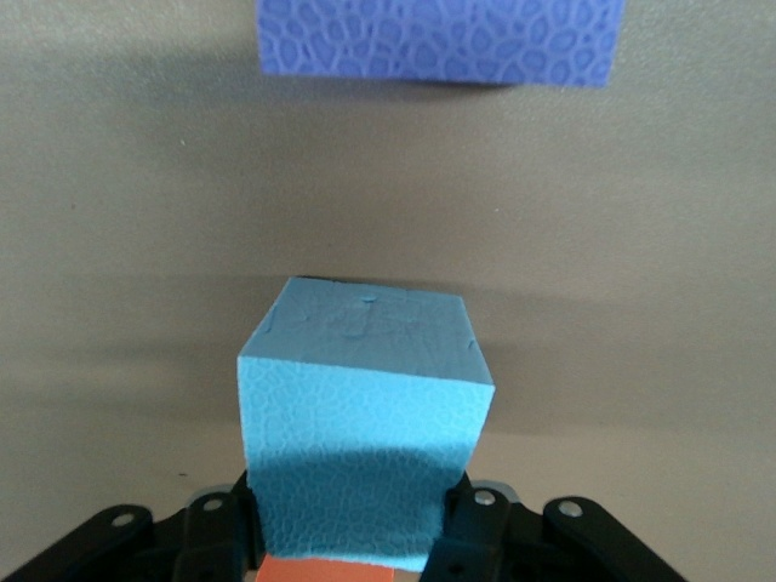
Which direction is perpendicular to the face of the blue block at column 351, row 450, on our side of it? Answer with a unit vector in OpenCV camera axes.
(-0.01, 0.41, -0.91)

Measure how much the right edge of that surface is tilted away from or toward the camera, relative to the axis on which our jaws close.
1° toward the camera

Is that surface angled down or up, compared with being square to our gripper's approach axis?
down

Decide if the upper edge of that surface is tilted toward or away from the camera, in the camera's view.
toward the camera

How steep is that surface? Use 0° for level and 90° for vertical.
4°

